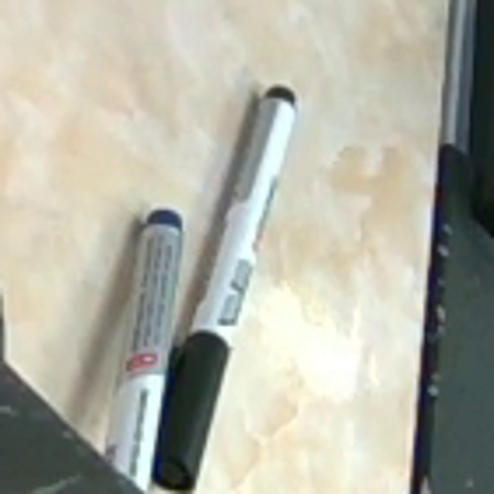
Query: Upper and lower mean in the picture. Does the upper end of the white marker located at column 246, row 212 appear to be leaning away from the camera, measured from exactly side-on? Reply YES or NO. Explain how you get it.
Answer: Ends: upper column 280, row 87; lower column 212, row 336
Axis, lower to upper (right, down, forward): [0.18, -0.67, 0.71]
Result: YES
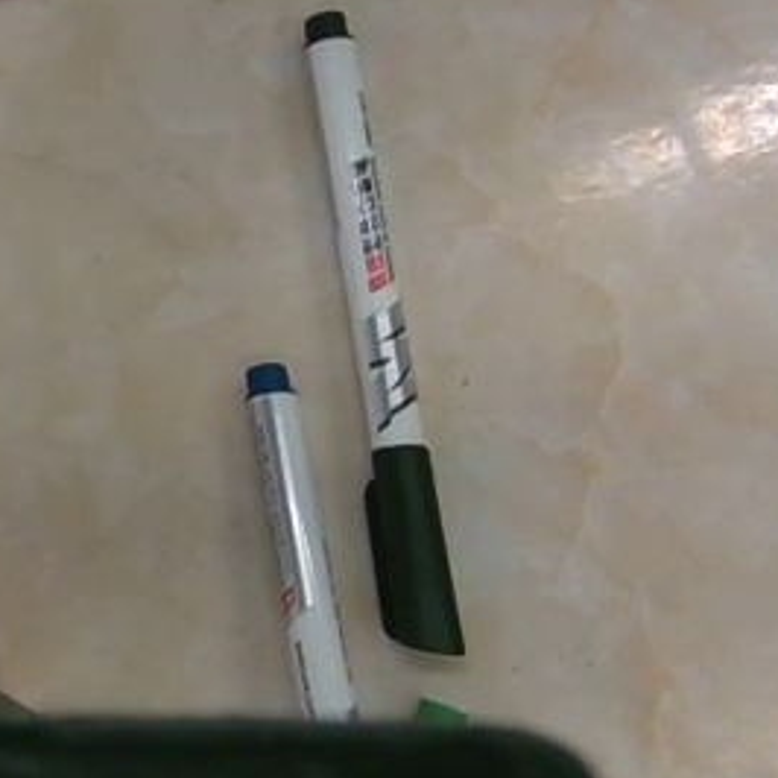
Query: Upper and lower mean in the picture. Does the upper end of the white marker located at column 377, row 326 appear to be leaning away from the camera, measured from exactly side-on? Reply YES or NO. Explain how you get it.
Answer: Ends: upper column 326, row 11; lower column 427, row 654
Axis, lower to upper (right, down, forward): [-0.12, -0.98, 0.15]
Result: YES
